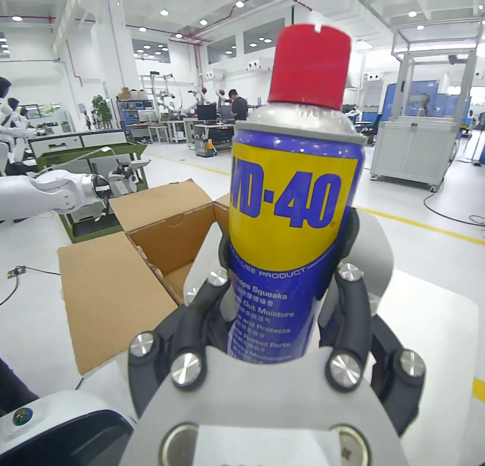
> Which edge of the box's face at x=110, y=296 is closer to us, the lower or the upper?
lower
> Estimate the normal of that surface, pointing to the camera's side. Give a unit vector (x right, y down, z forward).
(0.01, -0.88, -0.47)
